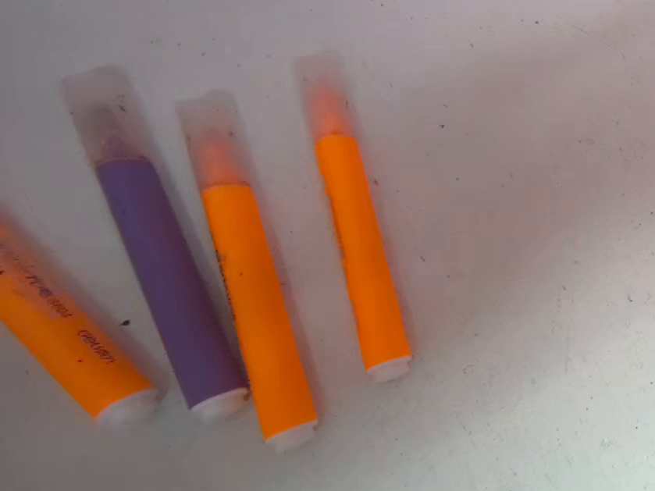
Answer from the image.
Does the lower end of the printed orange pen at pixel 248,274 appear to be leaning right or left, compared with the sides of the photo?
right

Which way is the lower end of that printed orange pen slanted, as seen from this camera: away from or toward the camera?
toward the camera

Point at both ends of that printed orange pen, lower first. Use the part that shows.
294,447 and 201,94

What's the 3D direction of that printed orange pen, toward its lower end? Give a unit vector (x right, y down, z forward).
(0.24, 0.91, -0.33)

